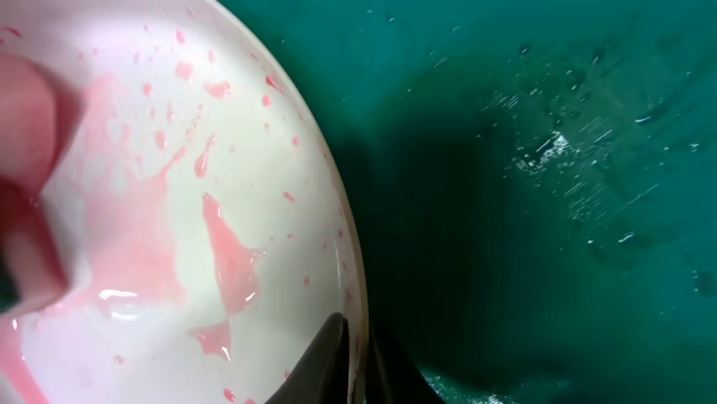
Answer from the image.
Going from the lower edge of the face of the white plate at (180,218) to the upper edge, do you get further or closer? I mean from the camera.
Closer
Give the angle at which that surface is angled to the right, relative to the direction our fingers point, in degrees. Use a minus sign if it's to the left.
-18
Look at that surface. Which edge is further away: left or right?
The left edge
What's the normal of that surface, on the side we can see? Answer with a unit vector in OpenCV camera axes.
x=-0.29, y=0.07, z=-0.95
